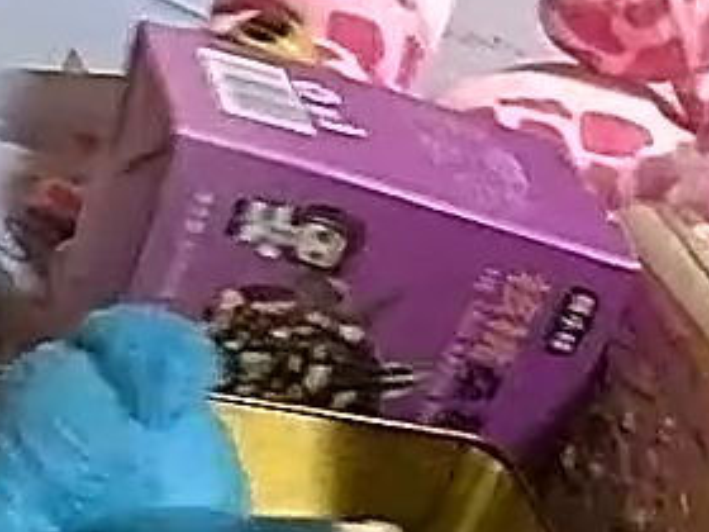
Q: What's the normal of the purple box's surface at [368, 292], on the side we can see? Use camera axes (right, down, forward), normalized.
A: [0.24, 0.47, -0.85]
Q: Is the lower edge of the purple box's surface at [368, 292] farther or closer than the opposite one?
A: farther
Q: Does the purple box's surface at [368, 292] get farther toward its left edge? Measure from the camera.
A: no
